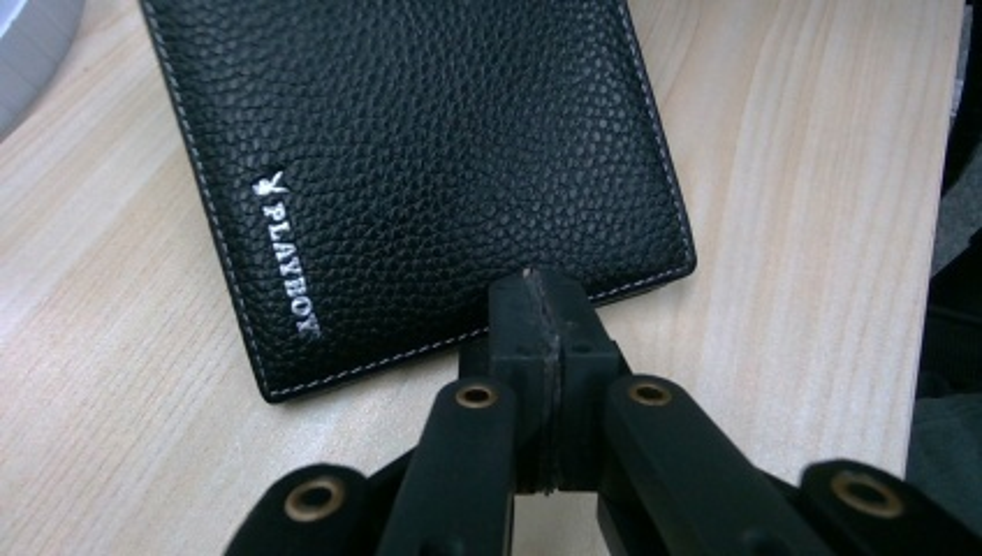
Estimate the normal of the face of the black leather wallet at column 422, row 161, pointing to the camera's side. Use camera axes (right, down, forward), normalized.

x=0.11, y=-0.02, z=-0.99

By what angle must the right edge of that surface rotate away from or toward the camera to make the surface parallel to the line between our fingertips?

Turn it 6° toward the camera

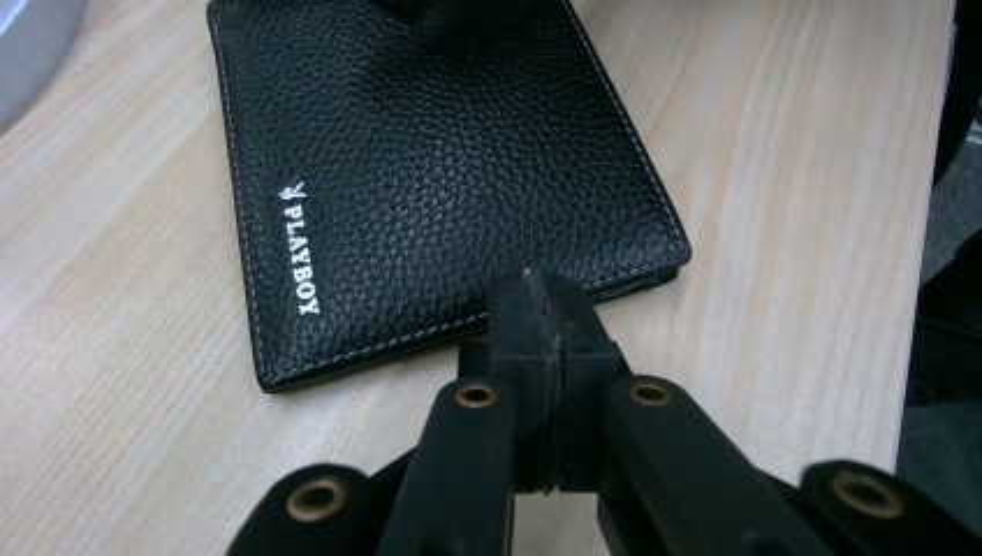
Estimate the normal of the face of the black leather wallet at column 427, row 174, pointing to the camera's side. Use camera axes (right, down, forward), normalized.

x=-0.02, y=-0.39, z=-0.92

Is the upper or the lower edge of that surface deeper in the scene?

The upper edge

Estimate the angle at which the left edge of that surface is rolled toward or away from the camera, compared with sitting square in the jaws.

1° away from the camera

